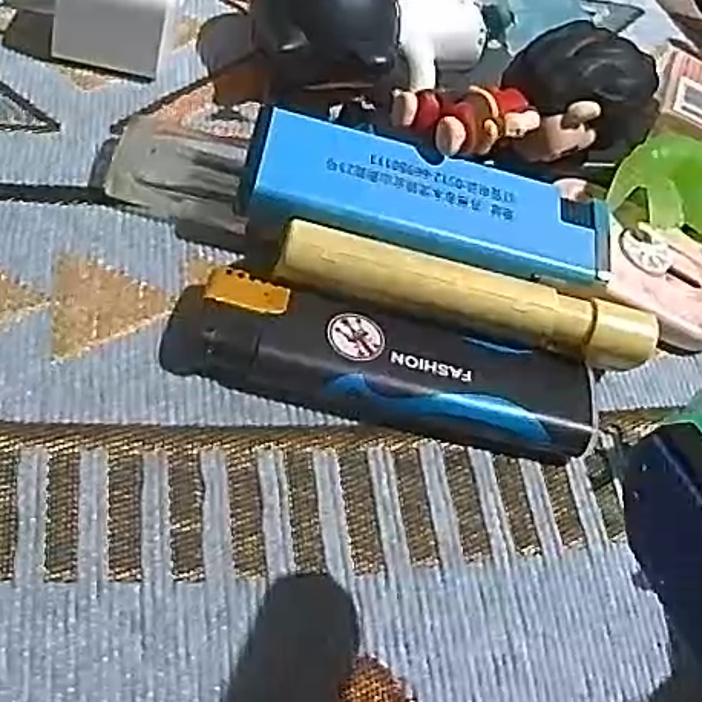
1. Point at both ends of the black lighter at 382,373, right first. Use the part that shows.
598,424 and 167,316
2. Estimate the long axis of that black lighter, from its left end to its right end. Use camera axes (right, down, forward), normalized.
(0.96, 0.25, 0.14)
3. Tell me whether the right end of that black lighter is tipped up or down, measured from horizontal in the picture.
down
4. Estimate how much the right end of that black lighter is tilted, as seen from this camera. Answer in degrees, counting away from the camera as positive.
11
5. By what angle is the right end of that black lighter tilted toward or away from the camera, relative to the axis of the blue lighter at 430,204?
toward the camera by 1 deg
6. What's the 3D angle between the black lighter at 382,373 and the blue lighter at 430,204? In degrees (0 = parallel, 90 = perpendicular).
2 deg
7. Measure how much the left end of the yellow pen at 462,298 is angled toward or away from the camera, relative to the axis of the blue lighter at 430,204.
0 deg
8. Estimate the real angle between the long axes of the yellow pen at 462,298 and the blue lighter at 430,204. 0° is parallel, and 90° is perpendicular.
2 deg
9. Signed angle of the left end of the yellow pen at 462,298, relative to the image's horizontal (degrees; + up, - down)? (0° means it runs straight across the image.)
15
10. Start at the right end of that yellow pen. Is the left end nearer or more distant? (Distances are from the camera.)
nearer
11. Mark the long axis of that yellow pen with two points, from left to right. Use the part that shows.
264,243 and 659,350
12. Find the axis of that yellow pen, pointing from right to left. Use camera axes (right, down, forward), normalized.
(-0.95, -0.26, -0.14)
